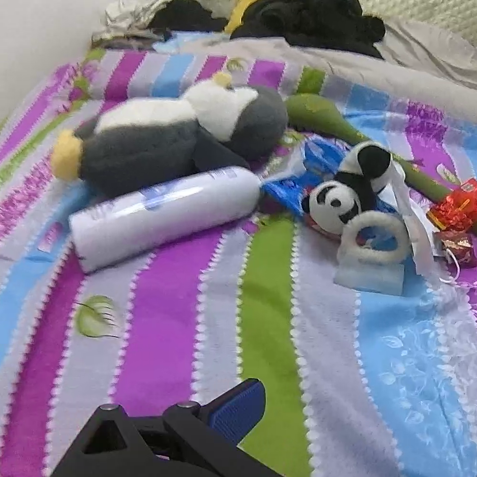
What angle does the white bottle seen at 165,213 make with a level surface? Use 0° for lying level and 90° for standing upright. 3 deg.
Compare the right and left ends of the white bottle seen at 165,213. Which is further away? The right end.
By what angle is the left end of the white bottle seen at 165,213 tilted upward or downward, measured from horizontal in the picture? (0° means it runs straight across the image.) Downward by 20 deg.
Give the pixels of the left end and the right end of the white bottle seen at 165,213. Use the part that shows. 74,251 and 261,184
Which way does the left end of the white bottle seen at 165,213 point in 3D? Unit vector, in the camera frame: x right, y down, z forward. x=-0.87, y=0.30, z=-0.40
